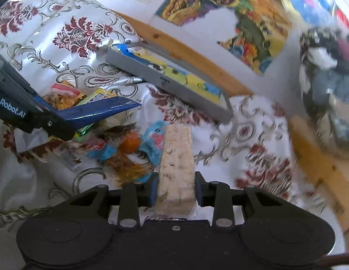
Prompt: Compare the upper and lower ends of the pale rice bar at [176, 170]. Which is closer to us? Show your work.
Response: Ends: lower [176, 217]; upper [176, 123]
Axis, upper to lower (right, down, forward): [-0.01, 0.58, -0.82]
Result: Lower.

